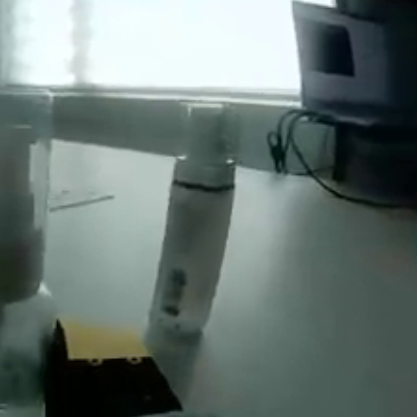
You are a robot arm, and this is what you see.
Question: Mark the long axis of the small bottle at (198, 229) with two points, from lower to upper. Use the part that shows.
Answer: (170, 352) and (210, 103)

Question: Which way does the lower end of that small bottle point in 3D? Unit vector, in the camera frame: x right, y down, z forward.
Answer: x=-0.13, y=0.97, z=0.22

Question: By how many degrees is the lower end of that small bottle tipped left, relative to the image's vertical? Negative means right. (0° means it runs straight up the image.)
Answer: 9

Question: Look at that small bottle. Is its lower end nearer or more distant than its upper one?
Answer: more distant

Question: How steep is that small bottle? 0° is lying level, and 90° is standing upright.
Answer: 89 deg

